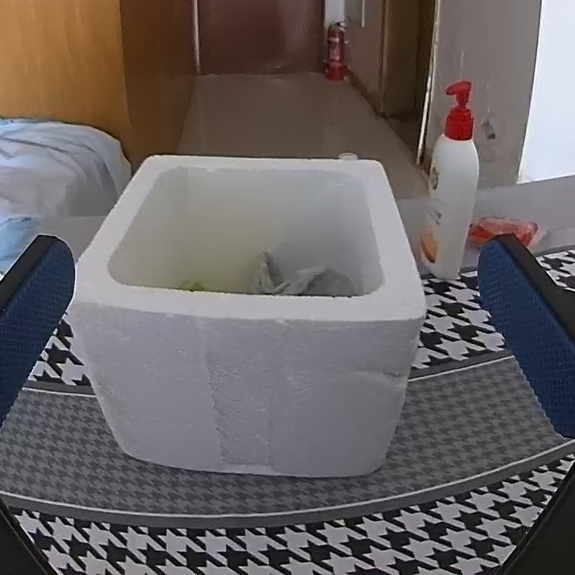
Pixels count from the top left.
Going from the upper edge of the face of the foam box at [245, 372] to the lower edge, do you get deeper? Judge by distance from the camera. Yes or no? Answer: Yes.
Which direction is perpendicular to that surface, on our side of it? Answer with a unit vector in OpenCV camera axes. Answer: x=-0.02, y=0.64, z=-0.77
